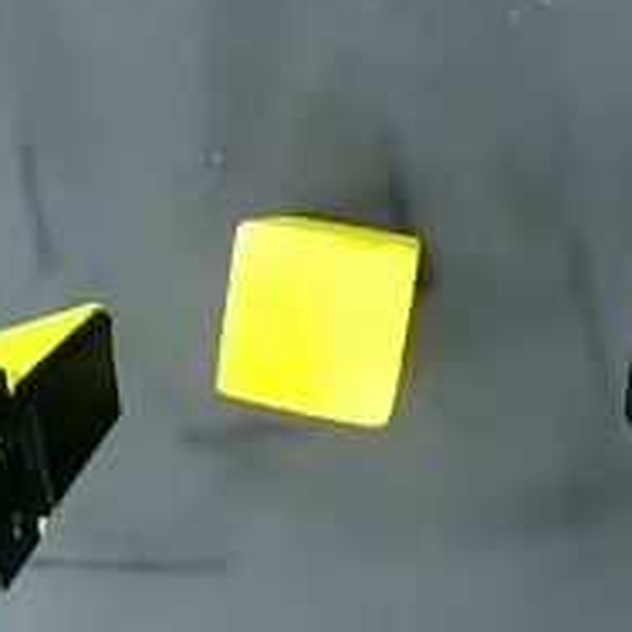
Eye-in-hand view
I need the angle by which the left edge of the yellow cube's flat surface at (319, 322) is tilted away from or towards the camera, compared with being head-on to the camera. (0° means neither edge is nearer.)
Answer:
Away by 10 degrees.
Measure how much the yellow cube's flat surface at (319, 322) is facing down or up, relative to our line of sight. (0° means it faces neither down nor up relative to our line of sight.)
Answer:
Down by 10 degrees.
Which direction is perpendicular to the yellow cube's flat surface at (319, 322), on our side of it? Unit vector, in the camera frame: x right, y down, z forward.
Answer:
x=-0.17, y=0.15, z=-0.97
